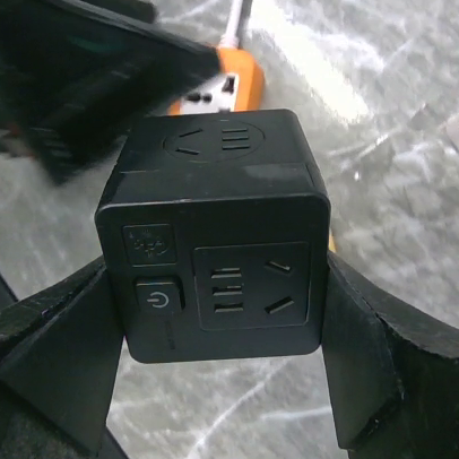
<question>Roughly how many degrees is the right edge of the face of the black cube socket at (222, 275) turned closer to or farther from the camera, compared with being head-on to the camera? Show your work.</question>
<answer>Normal (right, down, forward): x=0.00, y=0.54, z=-0.84
Result: 1° closer to the camera</answer>
